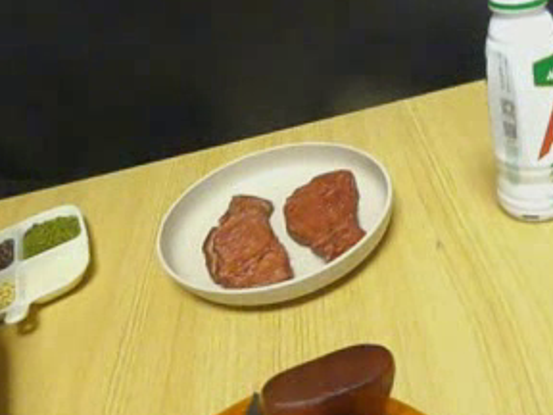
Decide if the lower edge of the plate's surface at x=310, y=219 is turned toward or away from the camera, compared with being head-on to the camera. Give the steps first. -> Normal (right, down, forward): x=-0.33, y=-0.73, z=-0.60
Result: Toward the camera
